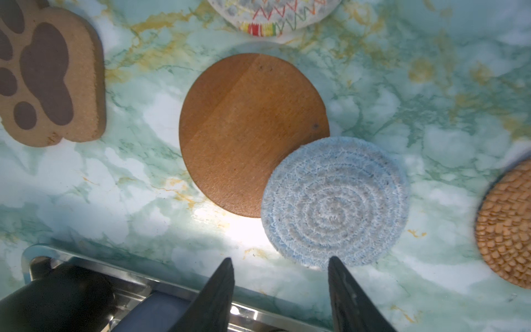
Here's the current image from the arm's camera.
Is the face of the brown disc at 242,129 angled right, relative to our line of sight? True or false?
false
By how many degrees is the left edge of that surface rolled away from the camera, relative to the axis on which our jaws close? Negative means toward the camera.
7
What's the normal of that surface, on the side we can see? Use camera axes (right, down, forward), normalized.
(-0.18, 0.26, -0.95)
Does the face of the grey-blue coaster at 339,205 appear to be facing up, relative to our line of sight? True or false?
false
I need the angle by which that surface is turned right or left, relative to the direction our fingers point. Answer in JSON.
{"direction": "none", "degrees": 0}
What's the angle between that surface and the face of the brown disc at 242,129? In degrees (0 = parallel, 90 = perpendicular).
9 deg
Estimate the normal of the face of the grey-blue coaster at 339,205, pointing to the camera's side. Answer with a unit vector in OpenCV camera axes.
(-0.05, 0.35, -0.94)
